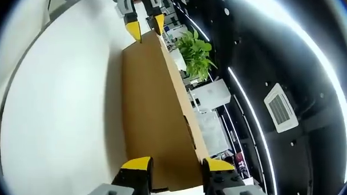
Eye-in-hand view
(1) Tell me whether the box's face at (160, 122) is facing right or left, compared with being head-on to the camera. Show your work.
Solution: Normal (right, down, forward): [-0.40, -0.38, -0.83]
Result: Left
